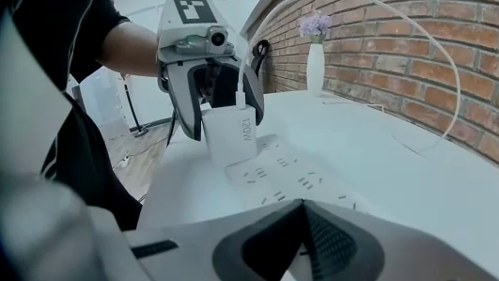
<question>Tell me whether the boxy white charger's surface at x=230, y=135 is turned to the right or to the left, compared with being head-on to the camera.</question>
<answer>Right.</answer>
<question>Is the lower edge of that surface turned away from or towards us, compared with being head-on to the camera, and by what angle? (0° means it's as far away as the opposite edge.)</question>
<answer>Away by 28 degrees.</answer>
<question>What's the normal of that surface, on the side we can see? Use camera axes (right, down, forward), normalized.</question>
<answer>x=0.32, y=0.48, z=-0.82</answer>
